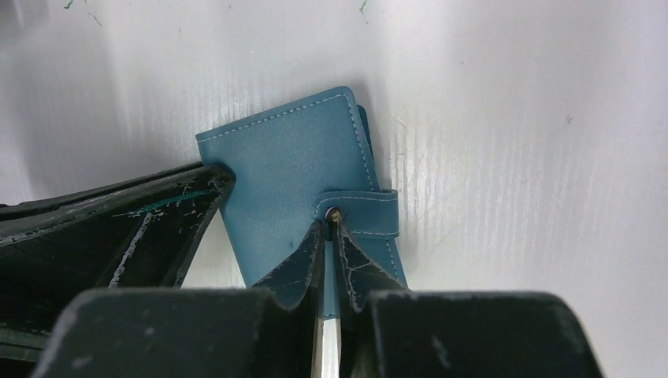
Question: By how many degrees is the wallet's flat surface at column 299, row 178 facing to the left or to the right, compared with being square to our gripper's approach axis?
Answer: 7 deg to the left.

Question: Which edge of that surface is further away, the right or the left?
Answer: The left edge.

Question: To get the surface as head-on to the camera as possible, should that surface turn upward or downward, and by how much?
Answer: Turn it 9 deg upward.

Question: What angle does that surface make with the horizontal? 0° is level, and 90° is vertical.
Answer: 3 deg.

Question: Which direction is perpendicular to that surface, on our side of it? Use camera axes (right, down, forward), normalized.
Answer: [-0.09, 0.19, -0.98]

